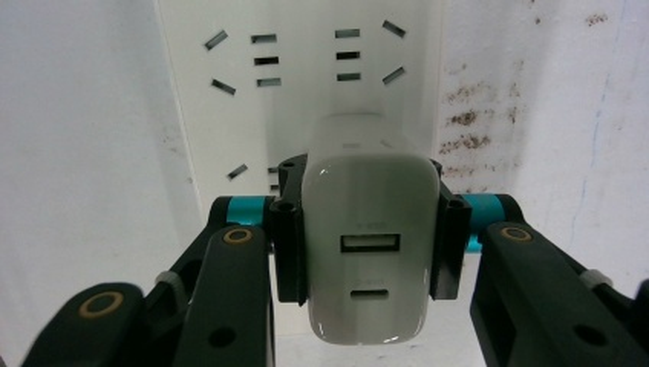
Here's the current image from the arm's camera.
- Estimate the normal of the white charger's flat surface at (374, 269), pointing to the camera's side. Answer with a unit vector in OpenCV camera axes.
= [0.00, 0.31, -0.95]
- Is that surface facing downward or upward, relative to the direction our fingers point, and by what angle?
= 0°
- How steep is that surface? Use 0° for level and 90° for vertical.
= 4°
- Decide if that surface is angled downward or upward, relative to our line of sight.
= down
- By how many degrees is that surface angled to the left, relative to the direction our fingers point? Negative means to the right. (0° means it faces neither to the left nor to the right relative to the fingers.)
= 0
